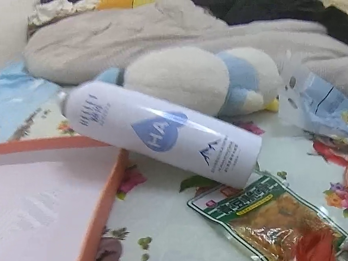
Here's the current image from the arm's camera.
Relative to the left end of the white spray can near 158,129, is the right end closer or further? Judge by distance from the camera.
closer
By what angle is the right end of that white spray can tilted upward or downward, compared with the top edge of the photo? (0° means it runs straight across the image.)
19 degrees down
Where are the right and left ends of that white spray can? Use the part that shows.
254,166 and 63,99
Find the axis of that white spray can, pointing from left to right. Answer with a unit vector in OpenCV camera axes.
(0.92, 0.36, -0.18)
